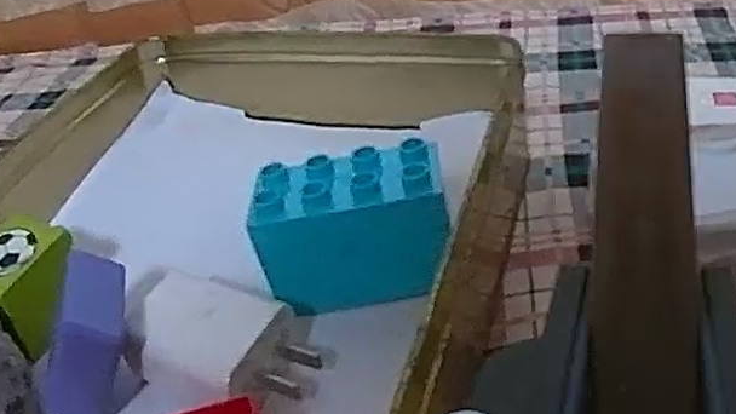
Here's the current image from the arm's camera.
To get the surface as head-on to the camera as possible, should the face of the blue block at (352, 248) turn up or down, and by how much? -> Turn it 35 degrees up
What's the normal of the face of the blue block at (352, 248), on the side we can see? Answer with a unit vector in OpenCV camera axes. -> (0.00, 0.52, -0.85)
